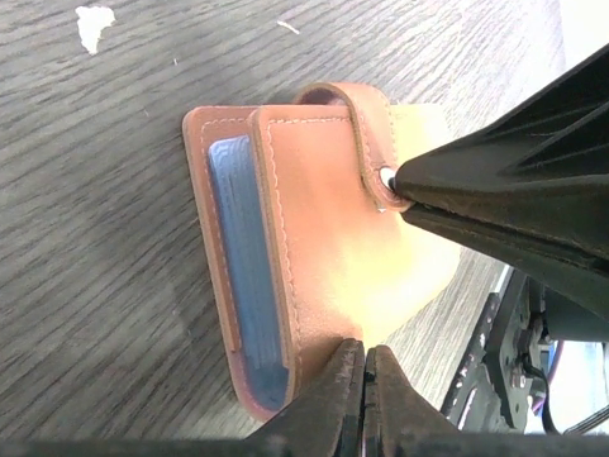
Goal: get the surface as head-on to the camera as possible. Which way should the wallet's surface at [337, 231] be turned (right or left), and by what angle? turn it left by 55°
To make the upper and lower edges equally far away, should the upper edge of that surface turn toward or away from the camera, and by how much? turn it toward the camera by 6°
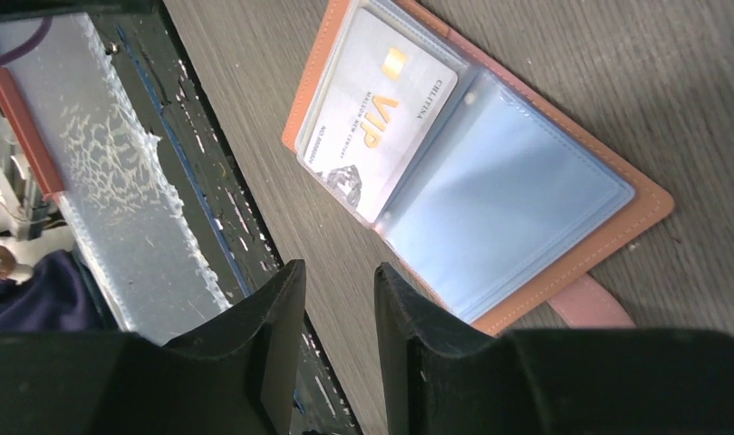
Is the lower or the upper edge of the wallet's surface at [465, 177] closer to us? upper
